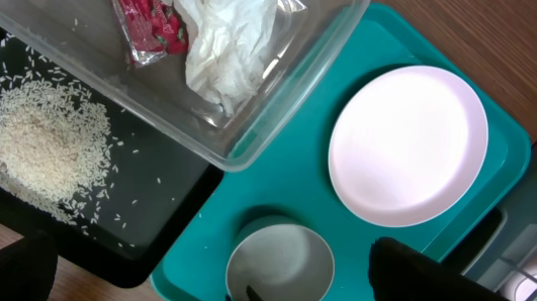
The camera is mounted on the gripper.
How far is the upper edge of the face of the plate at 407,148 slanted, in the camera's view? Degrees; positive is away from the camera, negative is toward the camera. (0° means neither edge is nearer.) -18
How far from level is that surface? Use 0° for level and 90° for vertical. 0 deg
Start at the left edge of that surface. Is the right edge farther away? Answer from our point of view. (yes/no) Yes
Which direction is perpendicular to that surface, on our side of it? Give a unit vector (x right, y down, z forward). [0.22, 0.27, -0.94]
